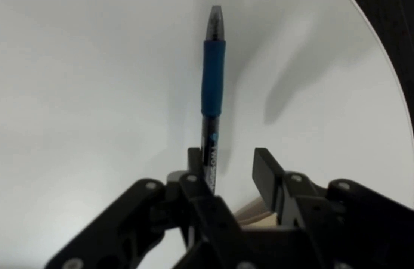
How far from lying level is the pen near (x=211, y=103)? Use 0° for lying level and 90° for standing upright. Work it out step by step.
Ends: upper (x=216, y=5); lower (x=207, y=193)
Axis, lower to upper (right, down, forward): (0.04, -0.98, -0.19)
Up: (0.16, 0.40, -0.90)
Result: 12 degrees
